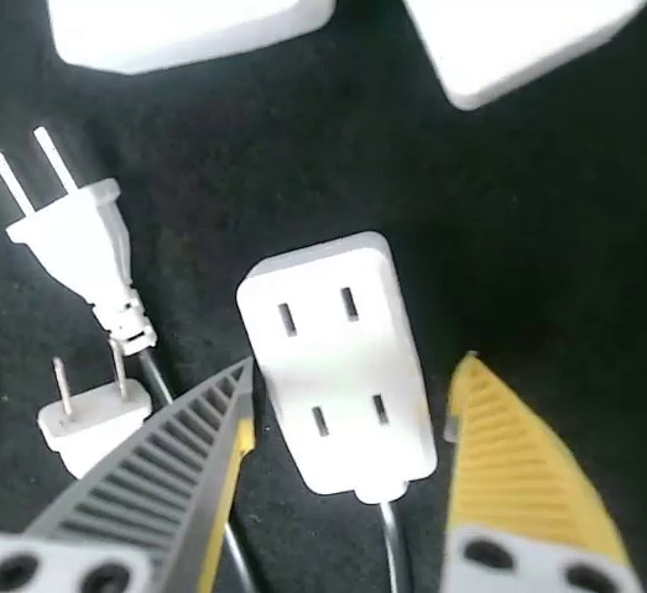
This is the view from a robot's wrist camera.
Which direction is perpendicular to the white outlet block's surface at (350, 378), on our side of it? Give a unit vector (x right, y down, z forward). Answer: (-0.07, 0.30, -0.95)
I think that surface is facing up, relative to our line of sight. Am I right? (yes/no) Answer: no
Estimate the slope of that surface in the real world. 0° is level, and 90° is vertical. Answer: 6 deg
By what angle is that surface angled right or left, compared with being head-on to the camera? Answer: 2 deg left
